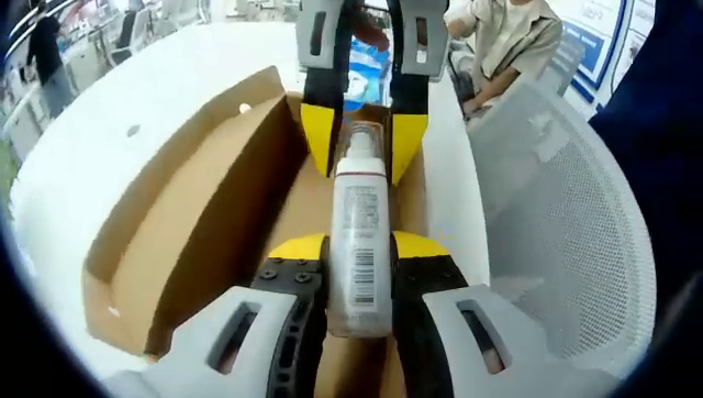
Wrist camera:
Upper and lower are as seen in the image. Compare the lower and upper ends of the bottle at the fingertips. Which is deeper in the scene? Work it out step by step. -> Ends: upper (x=365, y=116); lower (x=354, y=338)
Axis, lower to upper (right, down, forward): (0.07, -0.85, 0.53)
Result: upper
